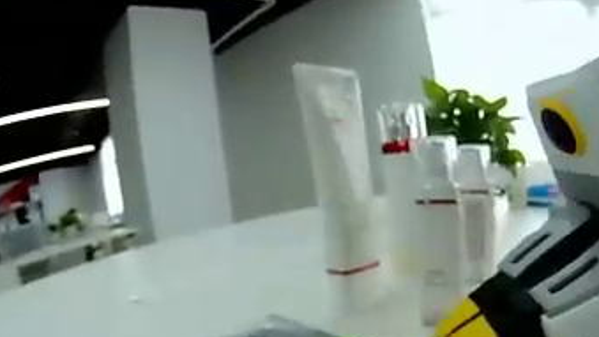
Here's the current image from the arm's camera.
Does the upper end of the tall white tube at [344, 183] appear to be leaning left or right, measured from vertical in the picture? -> left
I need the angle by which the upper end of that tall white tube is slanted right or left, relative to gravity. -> left by 2°
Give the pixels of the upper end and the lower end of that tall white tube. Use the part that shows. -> [321, 60] and [360, 308]
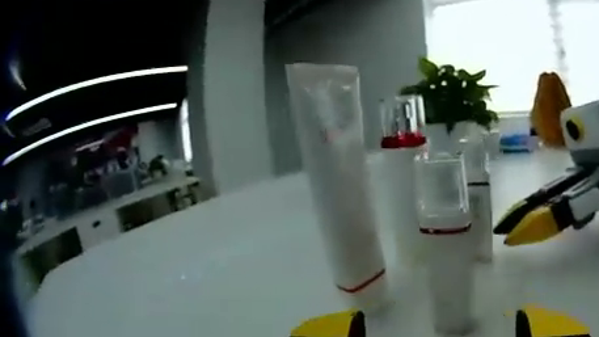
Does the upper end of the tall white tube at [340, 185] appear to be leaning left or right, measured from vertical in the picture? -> left
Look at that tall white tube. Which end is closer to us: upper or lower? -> the upper end
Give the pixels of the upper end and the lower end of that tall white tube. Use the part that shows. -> [323, 58] and [370, 309]
